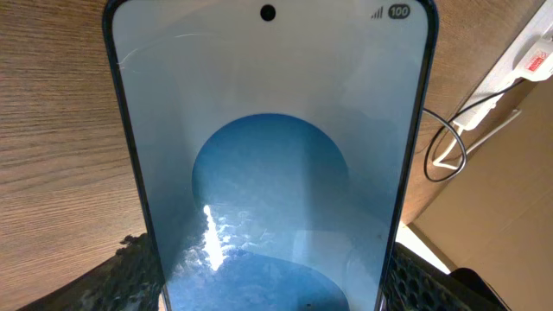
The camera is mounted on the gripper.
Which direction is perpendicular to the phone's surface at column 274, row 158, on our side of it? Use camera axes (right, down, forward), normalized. [0.01, 0.37, -0.93]
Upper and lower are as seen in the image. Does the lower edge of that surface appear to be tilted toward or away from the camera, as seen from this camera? Away from the camera
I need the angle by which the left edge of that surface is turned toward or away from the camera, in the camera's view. 0°
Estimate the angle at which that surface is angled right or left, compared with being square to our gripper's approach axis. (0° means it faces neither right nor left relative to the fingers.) 1° right
